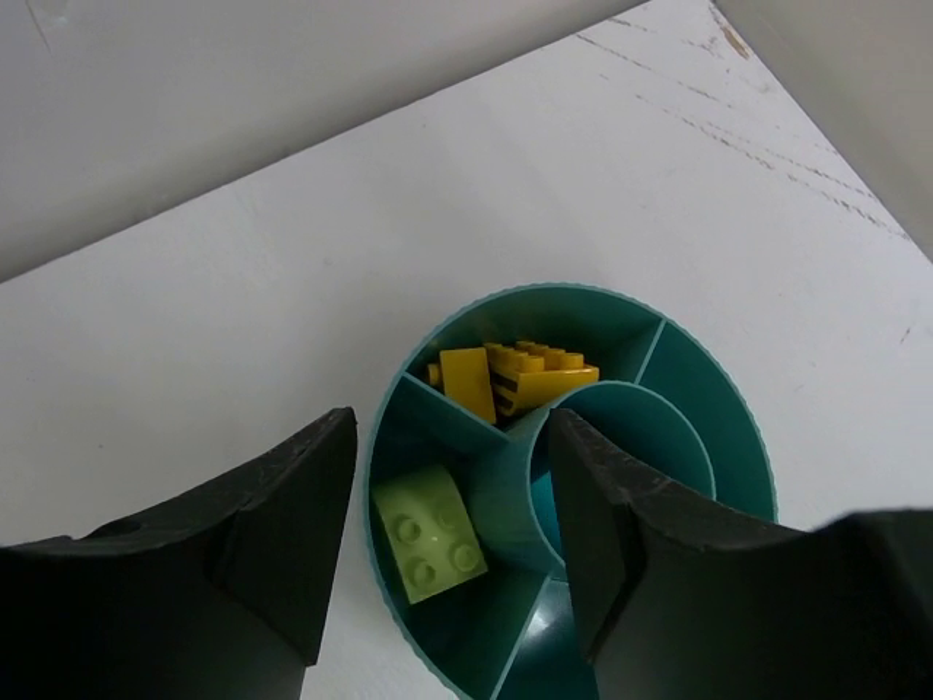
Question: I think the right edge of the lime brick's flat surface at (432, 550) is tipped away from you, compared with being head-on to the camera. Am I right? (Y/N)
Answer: Y

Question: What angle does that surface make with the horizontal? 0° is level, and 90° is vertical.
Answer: 6 degrees.

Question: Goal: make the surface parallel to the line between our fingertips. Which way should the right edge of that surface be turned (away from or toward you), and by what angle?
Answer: Turn it toward me by 18 degrees.

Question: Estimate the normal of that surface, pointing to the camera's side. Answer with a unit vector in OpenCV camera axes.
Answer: x=0.29, y=-0.39, z=-0.87

